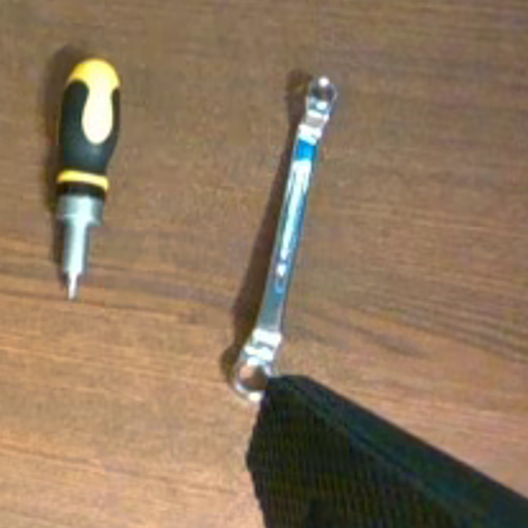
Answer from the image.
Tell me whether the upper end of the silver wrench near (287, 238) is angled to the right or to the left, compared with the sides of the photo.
Right
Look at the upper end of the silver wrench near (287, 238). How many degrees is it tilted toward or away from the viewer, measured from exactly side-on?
20 degrees away
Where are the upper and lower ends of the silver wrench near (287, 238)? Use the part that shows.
(321, 77) and (252, 401)
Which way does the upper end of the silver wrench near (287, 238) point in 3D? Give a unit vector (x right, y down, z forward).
x=0.22, y=-0.93, z=0.31
